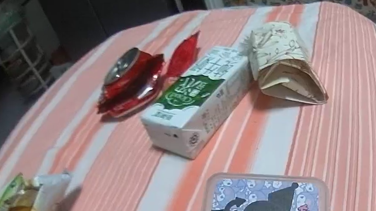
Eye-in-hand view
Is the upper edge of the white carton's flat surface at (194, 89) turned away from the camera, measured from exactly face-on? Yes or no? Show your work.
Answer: Normal (right, down, forward): x=-0.24, y=-0.75, z=-0.62
Result: Yes.
